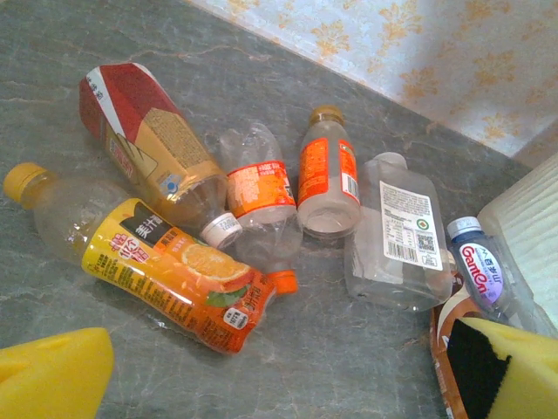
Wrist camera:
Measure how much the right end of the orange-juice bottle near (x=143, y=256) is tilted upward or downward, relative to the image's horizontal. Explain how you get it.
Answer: Ends: right (x=255, y=328); left (x=10, y=171)
Result: 33 degrees down
